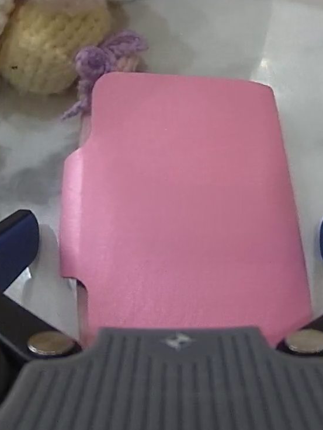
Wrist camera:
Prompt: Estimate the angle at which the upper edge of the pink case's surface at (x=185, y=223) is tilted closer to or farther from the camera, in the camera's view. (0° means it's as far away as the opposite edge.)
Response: 20° farther

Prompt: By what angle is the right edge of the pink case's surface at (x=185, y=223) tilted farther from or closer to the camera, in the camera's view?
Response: 7° farther

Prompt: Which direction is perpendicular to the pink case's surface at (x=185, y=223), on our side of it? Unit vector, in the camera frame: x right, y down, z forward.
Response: (0.07, -0.36, -0.93)

